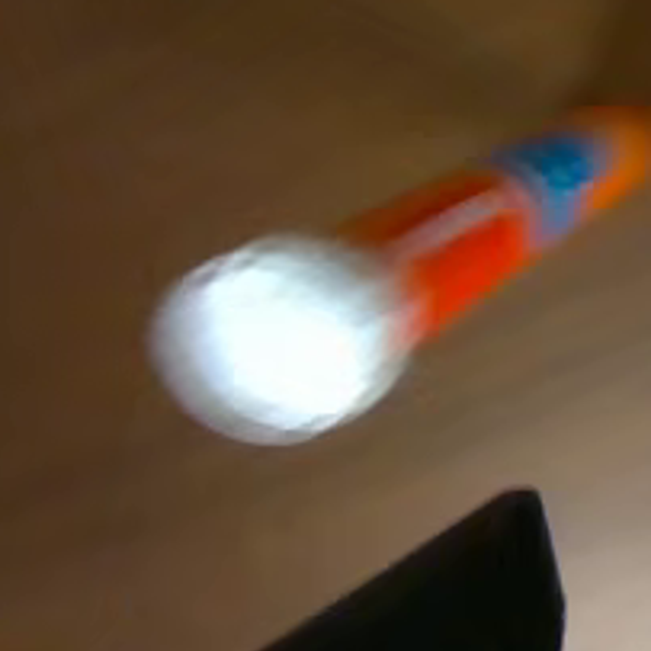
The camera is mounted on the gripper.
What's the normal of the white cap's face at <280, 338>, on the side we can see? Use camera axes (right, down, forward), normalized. (-0.49, 0.47, -0.74)
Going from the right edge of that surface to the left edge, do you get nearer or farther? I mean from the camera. Farther.
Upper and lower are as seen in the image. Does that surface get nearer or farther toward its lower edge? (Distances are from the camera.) Farther.
